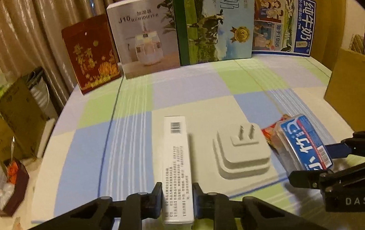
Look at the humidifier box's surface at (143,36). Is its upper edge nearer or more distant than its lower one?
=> nearer
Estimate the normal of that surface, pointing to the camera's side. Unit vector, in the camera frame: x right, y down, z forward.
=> (0.26, 0.60, -0.76)
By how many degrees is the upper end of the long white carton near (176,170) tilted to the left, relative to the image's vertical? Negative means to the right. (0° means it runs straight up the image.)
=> 2
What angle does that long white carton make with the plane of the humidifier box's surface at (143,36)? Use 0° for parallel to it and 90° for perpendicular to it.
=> 78°
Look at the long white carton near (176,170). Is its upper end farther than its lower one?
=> yes
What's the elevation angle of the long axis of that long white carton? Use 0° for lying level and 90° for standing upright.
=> 2°
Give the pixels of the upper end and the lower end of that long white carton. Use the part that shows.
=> (174,115) and (179,224)
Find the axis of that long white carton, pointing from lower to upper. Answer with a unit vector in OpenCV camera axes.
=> (-0.06, -0.61, 0.79)
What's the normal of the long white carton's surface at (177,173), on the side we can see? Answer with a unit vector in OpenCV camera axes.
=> (0.01, -0.79, -0.61)
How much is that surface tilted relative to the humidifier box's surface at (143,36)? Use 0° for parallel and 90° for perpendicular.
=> 90°
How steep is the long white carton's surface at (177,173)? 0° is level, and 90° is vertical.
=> 6°
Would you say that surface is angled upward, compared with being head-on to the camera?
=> yes
